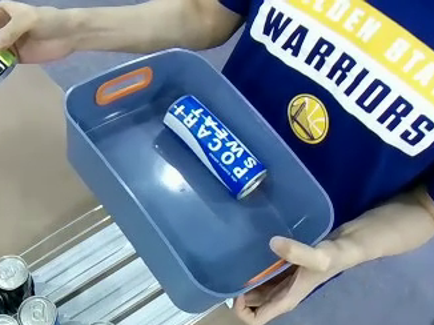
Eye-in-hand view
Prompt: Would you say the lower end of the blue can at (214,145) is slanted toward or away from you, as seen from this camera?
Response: Toward.

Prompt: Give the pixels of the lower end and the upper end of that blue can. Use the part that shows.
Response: (254,189) and (173,103)

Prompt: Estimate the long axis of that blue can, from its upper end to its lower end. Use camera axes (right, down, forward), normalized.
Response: [0.65, 0.72, -0.25]

